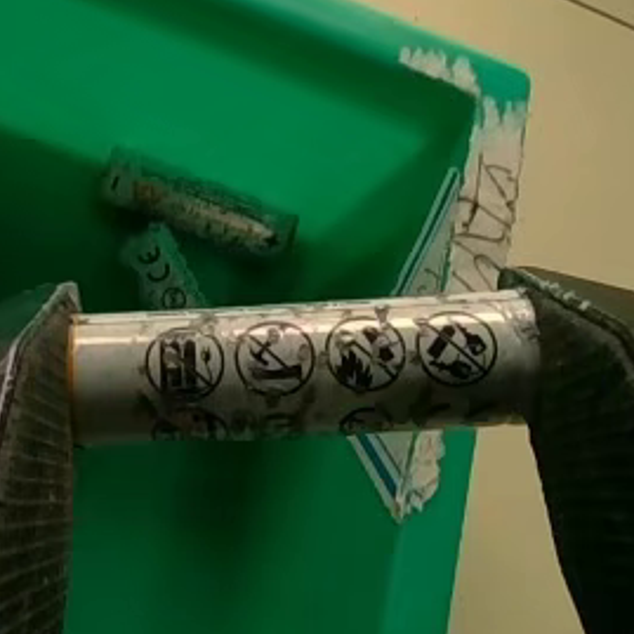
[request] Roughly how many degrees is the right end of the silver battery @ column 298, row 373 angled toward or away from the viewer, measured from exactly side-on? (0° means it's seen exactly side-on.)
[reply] Away by 3°.
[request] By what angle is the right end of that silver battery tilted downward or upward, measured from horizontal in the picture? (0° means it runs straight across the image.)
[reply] Up by 4°.
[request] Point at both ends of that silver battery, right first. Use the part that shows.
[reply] column 538, row 357 and column 71, row 387
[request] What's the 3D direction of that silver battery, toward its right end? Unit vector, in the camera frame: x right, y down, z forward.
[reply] (0.99, -0.07, 0.07)
